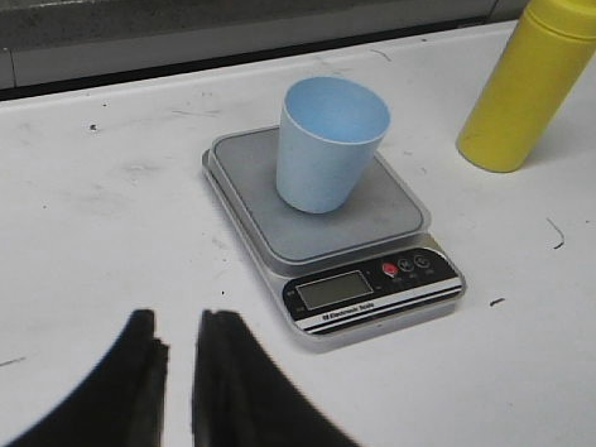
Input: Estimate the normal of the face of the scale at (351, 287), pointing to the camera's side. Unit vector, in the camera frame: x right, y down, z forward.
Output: (0.27, -0.59, -0.76)
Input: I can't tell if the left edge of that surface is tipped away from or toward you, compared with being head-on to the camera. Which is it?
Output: toward me
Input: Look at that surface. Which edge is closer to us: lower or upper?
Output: the lower edge
